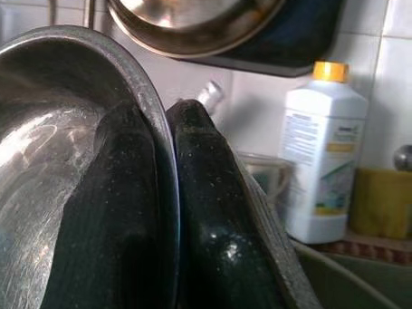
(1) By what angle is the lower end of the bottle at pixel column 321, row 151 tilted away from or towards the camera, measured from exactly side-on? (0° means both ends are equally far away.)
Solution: 7° away from the camera
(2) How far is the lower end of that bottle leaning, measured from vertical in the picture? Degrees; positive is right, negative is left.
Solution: -4
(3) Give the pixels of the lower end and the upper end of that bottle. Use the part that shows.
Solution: column 314, row 245 and column 327, row 62
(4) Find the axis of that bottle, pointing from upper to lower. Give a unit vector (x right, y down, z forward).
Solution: (-0.08, 0.99, 0.15)
